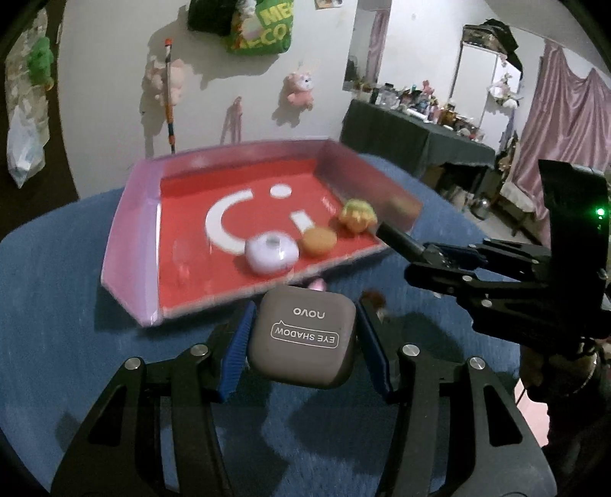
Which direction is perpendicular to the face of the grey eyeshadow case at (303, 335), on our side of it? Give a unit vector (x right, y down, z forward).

x=0.06, y=-0.64, z=-0.76

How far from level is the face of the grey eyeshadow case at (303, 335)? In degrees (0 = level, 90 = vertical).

8°

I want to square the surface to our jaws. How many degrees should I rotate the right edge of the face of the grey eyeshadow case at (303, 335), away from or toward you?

Turn it toward me by 2°

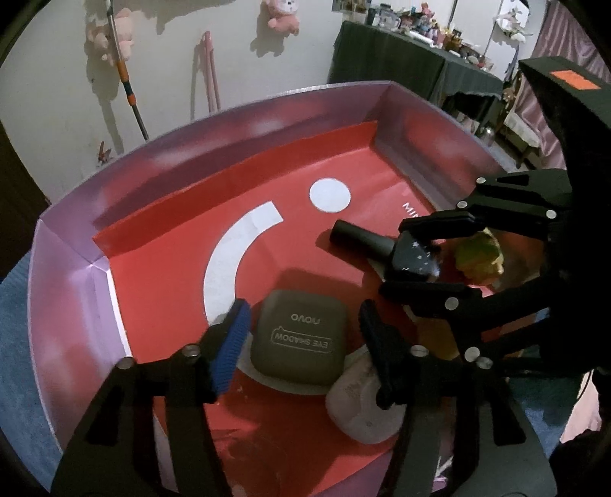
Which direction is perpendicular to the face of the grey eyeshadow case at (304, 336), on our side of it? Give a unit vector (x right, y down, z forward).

x=0.08, y=-0.50, z=-0.86

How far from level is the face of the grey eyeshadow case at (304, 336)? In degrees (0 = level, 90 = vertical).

2°

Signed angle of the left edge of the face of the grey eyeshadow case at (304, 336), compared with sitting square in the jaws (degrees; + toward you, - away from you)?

3

